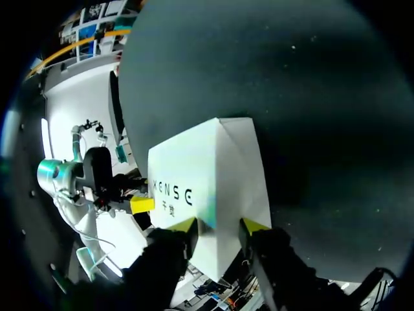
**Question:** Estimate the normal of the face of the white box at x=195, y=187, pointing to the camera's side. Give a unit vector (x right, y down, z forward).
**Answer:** [-0.78, -0.04, -0.63]

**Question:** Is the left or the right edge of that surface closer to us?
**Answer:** the right edge

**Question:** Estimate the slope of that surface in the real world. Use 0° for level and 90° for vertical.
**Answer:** 21°

